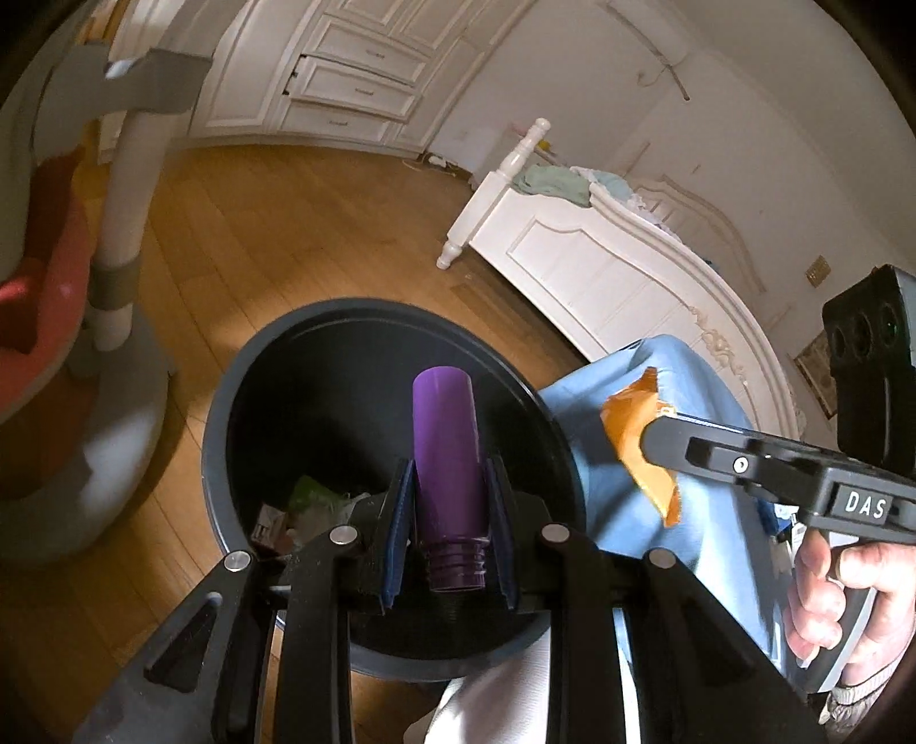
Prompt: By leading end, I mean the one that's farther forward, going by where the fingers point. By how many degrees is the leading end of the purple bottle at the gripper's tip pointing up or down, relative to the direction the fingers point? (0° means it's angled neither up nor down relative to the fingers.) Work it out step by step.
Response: Ends: upper <444, 366>; lower <455, 590>
Axis, lower to upper (right, down, forward): [-0.06, -0.85, 0.53]
Fingers: [-0.03, -0.23, 0.97]
Result: up by 44°

